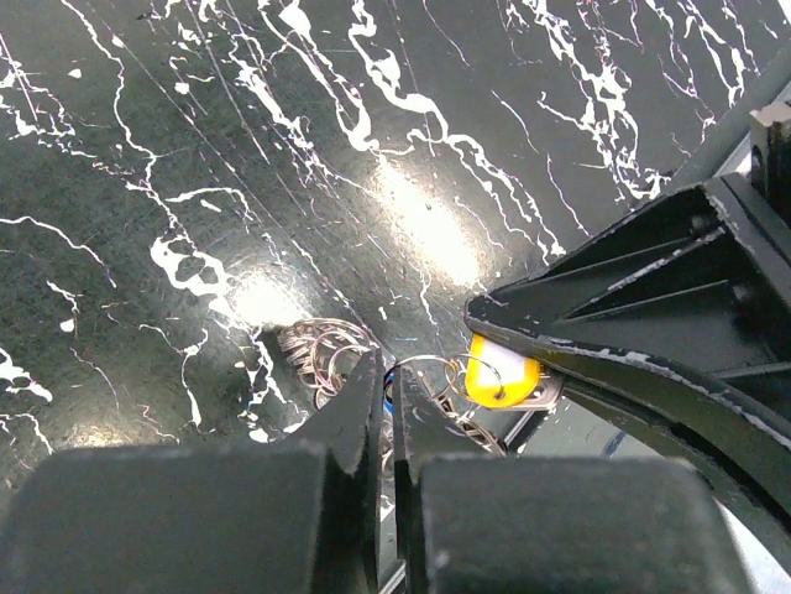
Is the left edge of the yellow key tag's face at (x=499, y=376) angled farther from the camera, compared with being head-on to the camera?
yes
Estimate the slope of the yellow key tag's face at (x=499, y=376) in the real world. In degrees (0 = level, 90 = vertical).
68 deg
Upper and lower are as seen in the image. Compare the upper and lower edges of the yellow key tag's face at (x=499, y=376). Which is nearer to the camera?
lower
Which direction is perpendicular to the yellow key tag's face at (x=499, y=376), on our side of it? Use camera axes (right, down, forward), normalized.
[-0.43, -0.73, -0.53]
